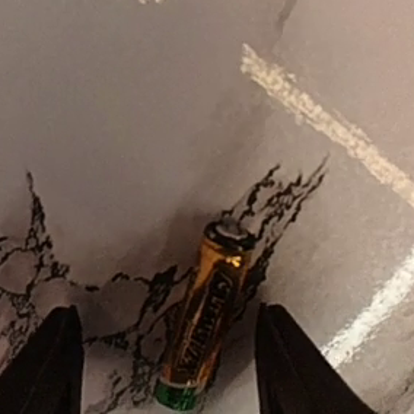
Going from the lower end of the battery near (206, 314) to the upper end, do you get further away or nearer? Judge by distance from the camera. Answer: nearer
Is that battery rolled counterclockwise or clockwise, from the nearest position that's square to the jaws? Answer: clockwise
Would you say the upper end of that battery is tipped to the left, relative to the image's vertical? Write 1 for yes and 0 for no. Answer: 0
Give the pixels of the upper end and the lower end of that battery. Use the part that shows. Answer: (237, 219) and (172, 409)
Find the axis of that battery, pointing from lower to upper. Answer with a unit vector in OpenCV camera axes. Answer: (0.25, -0.91, -0.32)
